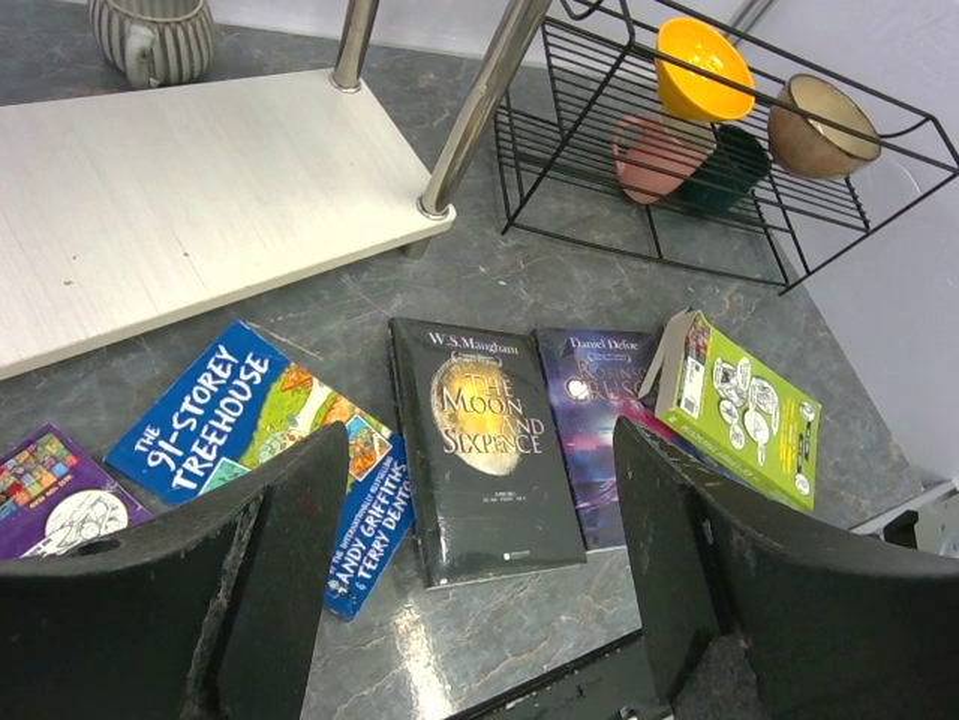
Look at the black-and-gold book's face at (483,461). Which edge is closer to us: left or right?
Left
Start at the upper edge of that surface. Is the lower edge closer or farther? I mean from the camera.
Closer
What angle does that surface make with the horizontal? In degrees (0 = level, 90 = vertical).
11 degrees
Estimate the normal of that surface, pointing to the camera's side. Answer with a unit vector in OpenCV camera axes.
x=0.54, y=-0.44, z=-0.72
